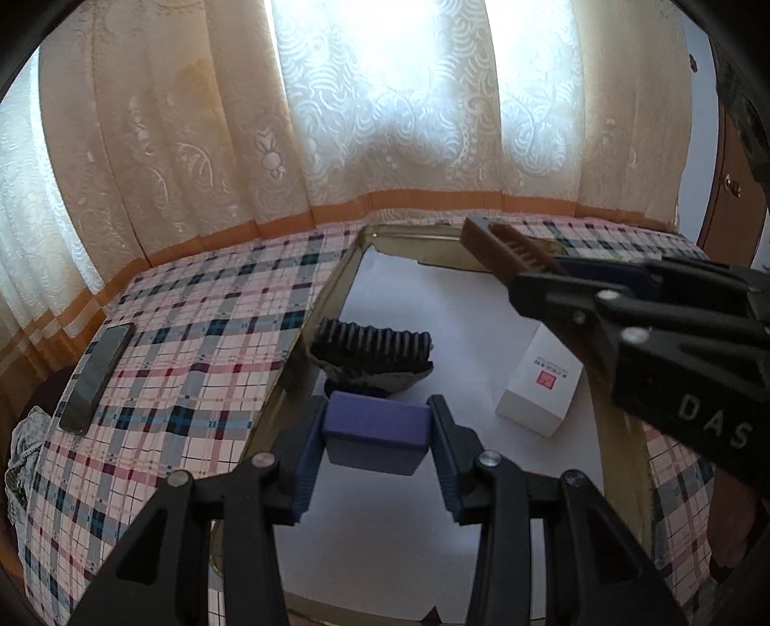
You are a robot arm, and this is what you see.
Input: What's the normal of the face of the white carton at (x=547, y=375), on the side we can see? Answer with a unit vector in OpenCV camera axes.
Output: x=-0.09, y=-0.75, z=-0.66
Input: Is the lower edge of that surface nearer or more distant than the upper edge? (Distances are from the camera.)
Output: nearer
